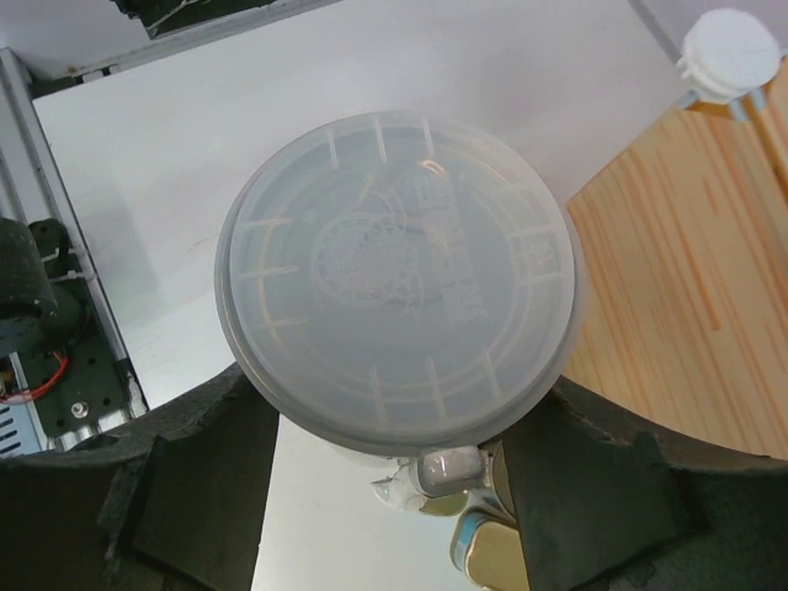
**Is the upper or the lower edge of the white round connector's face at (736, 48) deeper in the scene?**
Upper

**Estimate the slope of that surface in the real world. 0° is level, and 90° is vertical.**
2°

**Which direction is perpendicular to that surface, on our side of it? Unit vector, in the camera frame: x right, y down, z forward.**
x=0.06, y=-0.26, z=-0.96

